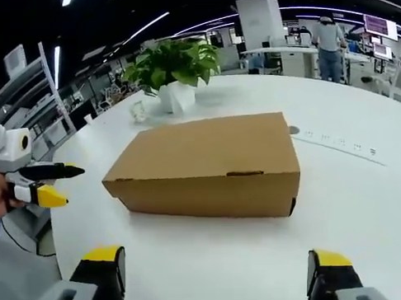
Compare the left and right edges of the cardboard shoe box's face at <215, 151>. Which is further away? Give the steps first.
Normal (right, down, forward): x=-0.27, y=-0.80, z=-0.53
Result: left
